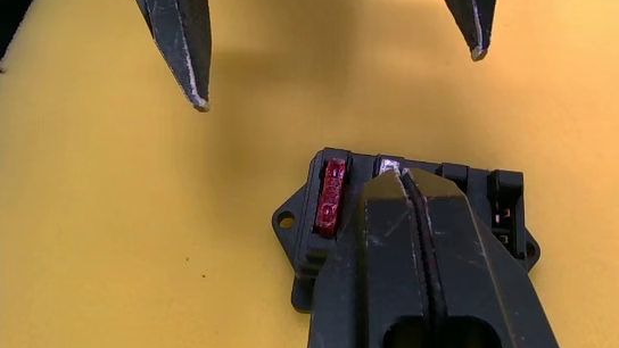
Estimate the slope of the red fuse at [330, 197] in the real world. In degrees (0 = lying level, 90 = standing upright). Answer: 0 degrees
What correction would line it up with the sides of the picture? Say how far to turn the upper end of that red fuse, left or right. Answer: turn it 11 degrees left
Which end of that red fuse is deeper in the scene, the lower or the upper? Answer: upper
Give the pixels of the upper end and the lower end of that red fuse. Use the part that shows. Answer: [338, 159] and [323, 236]
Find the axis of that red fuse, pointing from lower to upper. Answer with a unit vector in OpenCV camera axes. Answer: [0.20, -0.91, 0.36]
